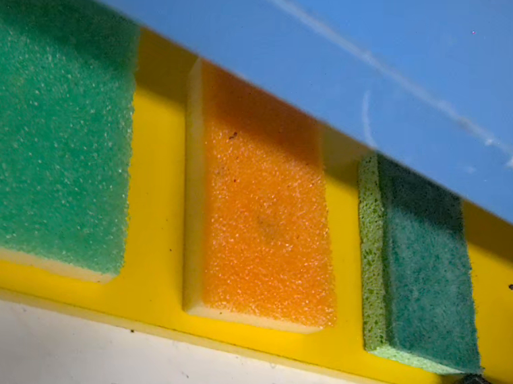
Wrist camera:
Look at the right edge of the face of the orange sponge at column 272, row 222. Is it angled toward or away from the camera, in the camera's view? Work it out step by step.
Normal (right, down, forward): [0.60, -0.40, -0.69]
Result: away from the camera
